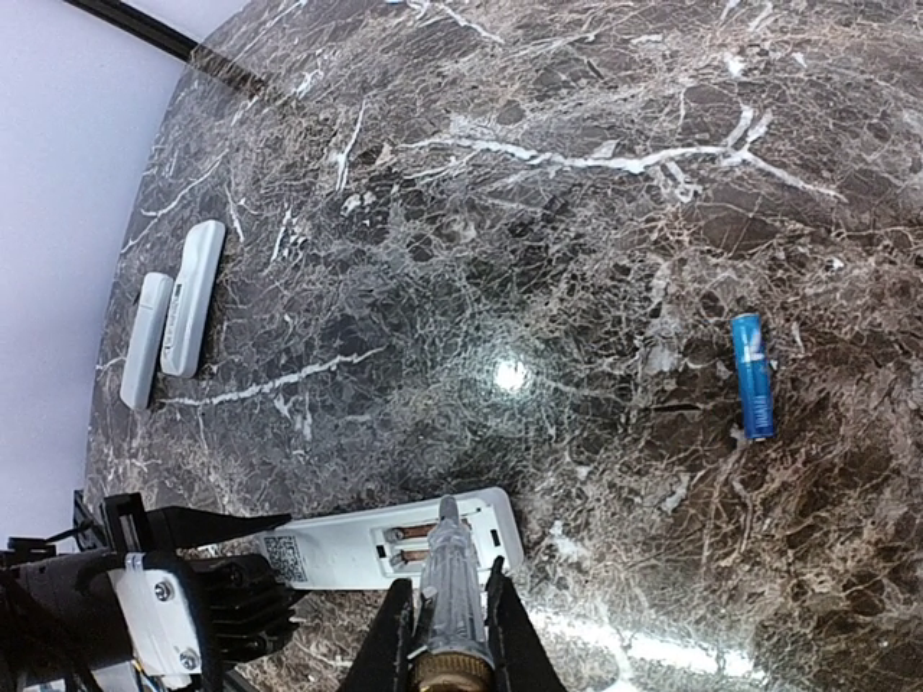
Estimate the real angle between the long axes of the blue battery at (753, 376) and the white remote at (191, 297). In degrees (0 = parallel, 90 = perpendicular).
11 degrees.
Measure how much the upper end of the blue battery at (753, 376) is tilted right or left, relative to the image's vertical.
Left by 8 degrees.
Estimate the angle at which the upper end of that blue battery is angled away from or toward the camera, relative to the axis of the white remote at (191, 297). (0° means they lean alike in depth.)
Toward by 3 degrees.
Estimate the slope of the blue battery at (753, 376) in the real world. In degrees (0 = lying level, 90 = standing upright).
2 degrees.
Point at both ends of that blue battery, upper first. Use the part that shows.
(743, 314) and (760, 439)
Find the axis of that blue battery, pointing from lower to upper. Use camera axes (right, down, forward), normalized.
[-0.06, -0.98, 0.21]
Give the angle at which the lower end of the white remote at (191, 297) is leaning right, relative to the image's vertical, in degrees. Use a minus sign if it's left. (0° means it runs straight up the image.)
-12
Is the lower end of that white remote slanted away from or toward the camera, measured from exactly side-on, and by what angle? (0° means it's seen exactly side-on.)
Toward by 9 degrees.
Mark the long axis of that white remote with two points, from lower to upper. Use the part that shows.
(176, 376) and (210, 219)
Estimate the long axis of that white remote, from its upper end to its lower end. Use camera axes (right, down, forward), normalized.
[-0.12, 0.98, -0.15]
